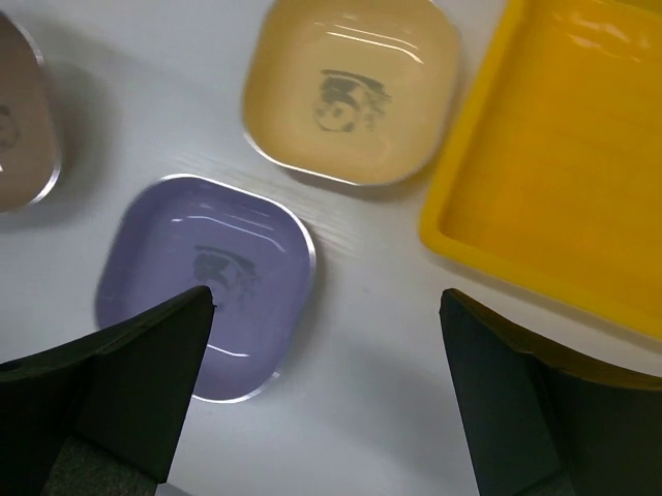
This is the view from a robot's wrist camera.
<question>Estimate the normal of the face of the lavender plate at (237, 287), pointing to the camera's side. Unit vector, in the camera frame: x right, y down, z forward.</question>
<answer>(-0.08, -0.06, -0.99)</answer>
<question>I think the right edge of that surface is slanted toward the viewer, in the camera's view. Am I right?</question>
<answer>yes</answer>
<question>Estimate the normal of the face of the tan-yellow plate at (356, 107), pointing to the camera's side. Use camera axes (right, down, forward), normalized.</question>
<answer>(-0.09, -0.07, -0.99)</answer>
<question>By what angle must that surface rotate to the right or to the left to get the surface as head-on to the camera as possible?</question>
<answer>turn it 2° right</answer>
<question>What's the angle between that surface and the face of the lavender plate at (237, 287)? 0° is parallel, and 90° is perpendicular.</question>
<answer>1°</answer>
